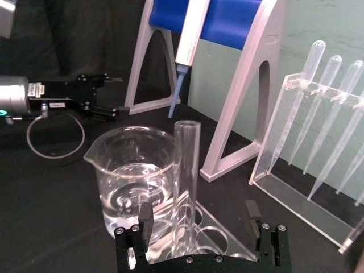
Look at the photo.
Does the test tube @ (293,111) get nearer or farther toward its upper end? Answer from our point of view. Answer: nearer
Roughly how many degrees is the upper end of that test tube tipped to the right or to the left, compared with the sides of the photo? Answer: to the right by 22°
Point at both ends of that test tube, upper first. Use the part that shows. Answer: (321,40) and (269,172)
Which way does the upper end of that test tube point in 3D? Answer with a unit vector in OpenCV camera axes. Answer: [0.09, -0.84, -0.53]
